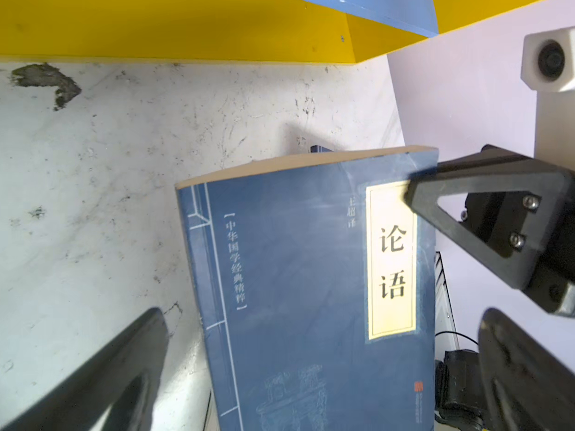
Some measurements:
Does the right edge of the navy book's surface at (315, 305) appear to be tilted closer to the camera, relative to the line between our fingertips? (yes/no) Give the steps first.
Normal (right, down, forward): [0.16, 0.37, -0.92]
Line between the fingertips: [0.99, 0.01, -0.11]
Result: no
